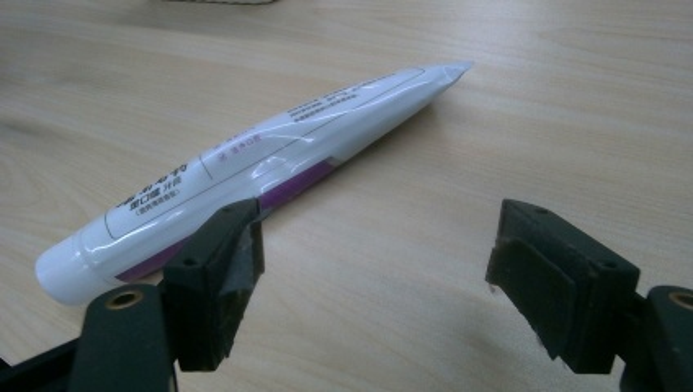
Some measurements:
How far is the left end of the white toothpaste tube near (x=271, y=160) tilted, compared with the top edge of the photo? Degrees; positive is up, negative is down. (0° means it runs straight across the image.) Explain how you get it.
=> Ends: left (x=40, y=283); right (x=467, y=57)
Result: -28
